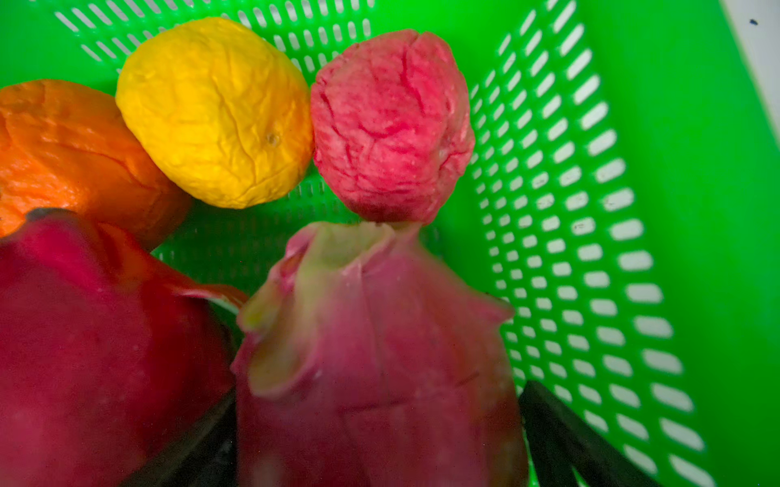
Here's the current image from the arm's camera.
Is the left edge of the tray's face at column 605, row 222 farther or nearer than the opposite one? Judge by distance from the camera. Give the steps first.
Normal (right, down, forward): (-0.97, 0.13, -0.20)
Result: farther
